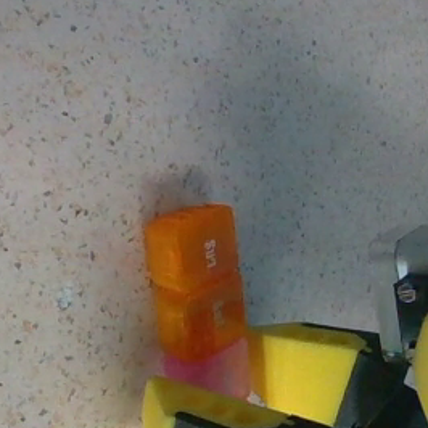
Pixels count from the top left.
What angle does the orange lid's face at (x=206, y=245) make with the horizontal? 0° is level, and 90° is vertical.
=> 1 degree
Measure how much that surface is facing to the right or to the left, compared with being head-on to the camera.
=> 51 degrees right
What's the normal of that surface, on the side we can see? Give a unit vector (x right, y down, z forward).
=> x=0.78, y=0.07, z=-0.62
